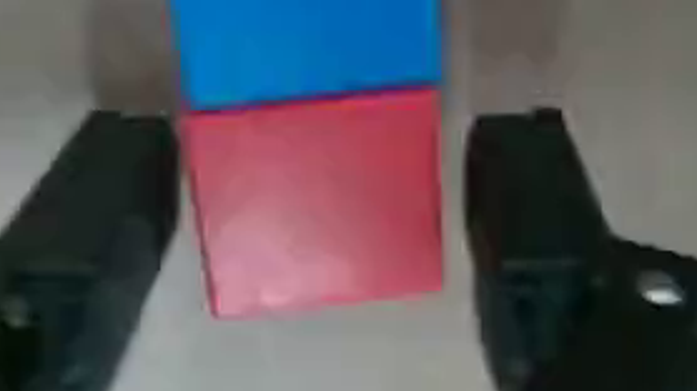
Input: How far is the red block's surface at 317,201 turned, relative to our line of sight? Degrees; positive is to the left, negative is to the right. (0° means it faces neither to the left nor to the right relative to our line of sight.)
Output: -3
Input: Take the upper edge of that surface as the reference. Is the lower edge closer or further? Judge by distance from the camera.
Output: Further
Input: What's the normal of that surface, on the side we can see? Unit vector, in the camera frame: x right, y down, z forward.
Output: [0.07, 0.59, -0.81]
